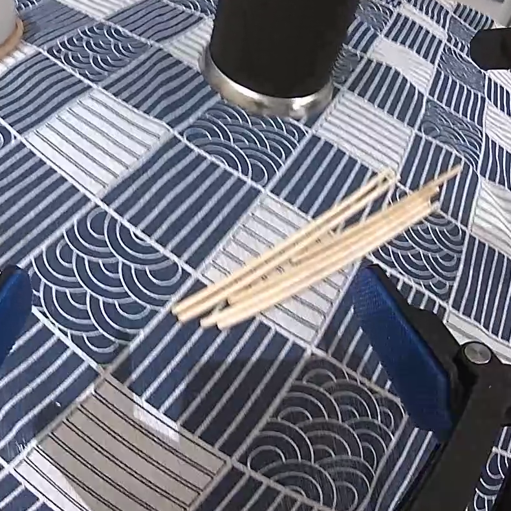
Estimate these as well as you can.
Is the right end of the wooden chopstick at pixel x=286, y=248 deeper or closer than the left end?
Deeper
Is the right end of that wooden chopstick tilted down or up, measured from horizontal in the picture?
Up
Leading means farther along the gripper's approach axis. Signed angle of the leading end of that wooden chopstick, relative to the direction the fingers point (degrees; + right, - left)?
60
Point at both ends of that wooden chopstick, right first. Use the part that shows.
x=393, y=174 and x=174, y=315
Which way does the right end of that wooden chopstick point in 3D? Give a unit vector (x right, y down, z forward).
(0.76, -0.46, 0.45)
